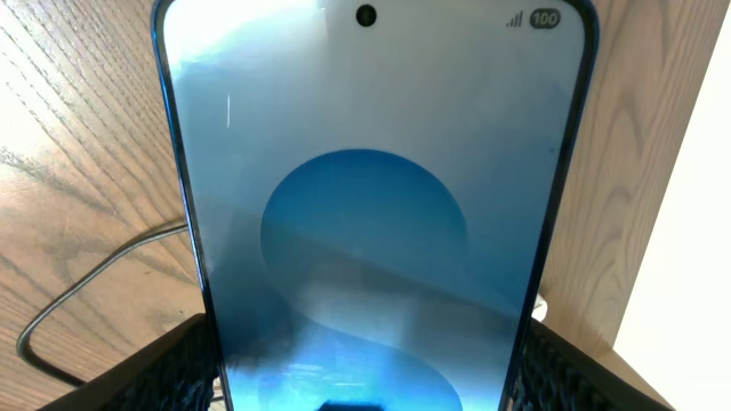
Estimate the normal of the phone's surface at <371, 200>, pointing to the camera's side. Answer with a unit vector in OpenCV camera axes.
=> x=-0.05, y=0.40, z=-0.92
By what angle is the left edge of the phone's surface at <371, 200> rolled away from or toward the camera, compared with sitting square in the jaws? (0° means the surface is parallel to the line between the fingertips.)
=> 2 deg away.
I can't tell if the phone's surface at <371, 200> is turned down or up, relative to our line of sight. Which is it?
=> Down.
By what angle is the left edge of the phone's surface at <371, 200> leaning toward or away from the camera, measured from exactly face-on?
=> 2 deg away.
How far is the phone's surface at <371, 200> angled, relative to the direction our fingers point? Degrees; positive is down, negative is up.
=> -3
